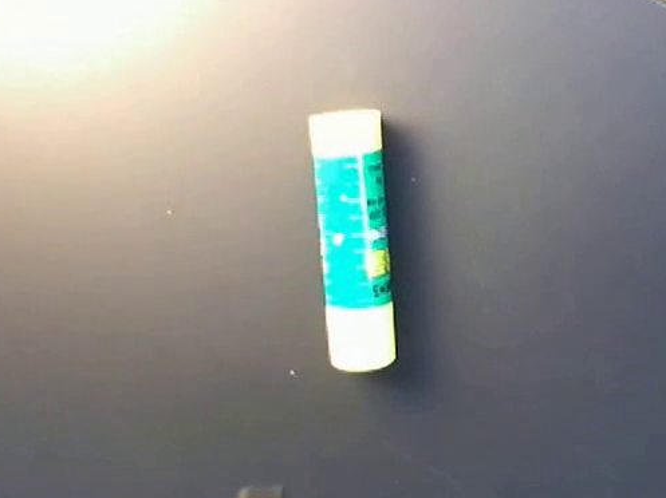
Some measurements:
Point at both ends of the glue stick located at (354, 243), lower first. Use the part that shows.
(363, 370) and (343, 110)
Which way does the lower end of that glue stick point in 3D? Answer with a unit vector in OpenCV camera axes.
(0.08, 0.98, 0.20)
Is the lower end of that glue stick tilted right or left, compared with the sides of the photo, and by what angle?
right by 4 degrees
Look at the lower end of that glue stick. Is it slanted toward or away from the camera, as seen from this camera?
away
